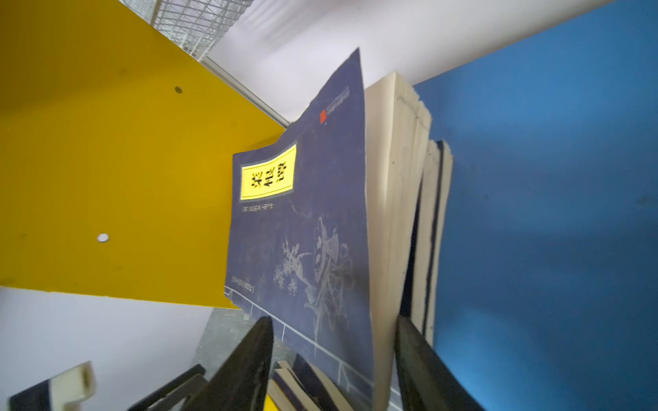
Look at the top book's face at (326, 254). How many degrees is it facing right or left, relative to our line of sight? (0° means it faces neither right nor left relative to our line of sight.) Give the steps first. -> Normal (right, down, forward): (-0.80, -0.14, -0.58)
Result: 54° left.
